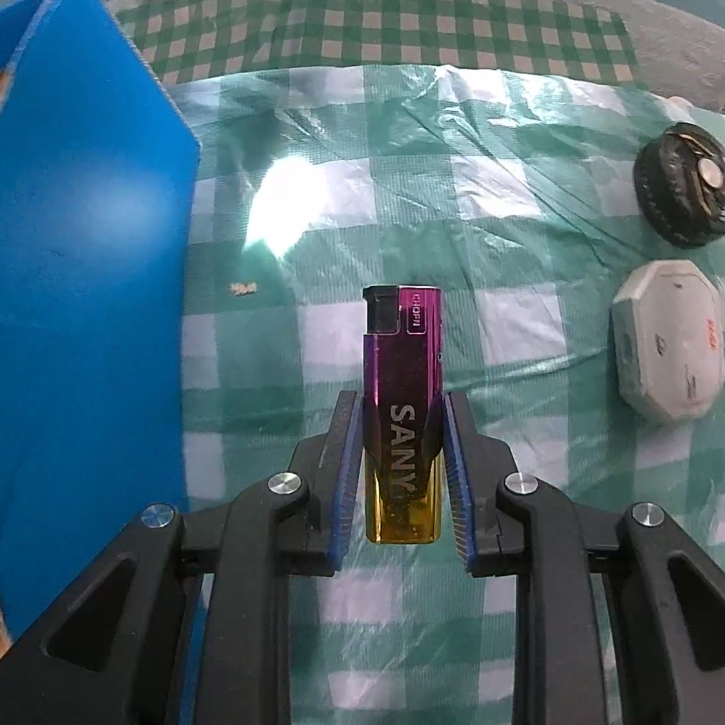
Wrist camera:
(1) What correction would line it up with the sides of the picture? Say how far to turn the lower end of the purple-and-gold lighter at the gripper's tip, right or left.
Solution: Turn it 1° right
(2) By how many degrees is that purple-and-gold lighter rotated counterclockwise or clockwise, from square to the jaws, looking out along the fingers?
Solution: 0°
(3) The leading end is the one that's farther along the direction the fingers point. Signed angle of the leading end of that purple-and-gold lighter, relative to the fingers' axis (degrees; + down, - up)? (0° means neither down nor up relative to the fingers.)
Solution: -71
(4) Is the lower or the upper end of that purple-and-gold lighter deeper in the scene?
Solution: Lower
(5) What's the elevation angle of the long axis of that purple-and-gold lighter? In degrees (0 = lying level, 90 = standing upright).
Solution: 6°
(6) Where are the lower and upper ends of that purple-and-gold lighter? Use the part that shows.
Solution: (x=401, y=544) and (x=404, y=285)
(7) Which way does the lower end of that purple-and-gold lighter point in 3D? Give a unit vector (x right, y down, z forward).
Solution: x=-0.01, y=0.99, z=0.10
